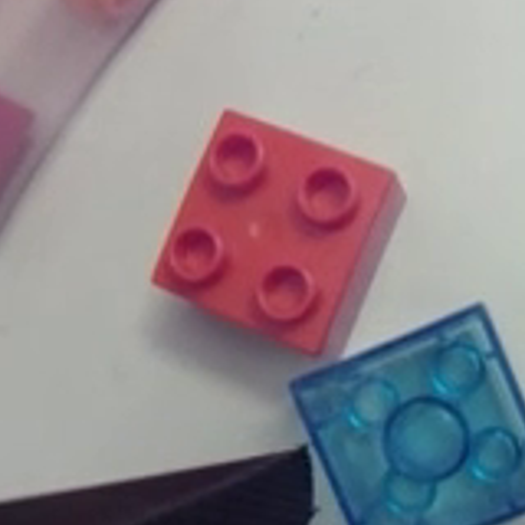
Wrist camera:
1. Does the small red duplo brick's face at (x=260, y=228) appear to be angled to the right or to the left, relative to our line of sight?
Left
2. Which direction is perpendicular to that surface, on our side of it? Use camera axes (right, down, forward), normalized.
x=-0.26, y=-0.10, z=-0.96
